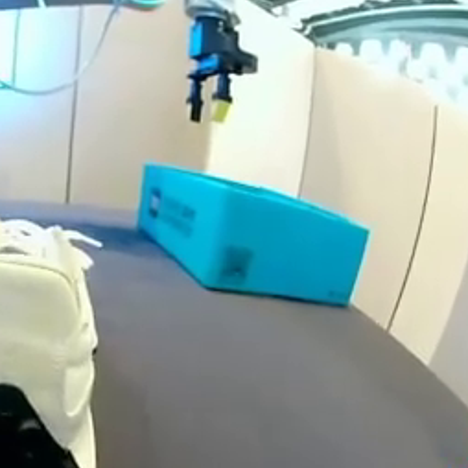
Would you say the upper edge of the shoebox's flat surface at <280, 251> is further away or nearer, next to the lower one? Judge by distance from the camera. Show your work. Normal (right, down, forward): x=0.48, y=0.26, z=-0.84
Result: nearer
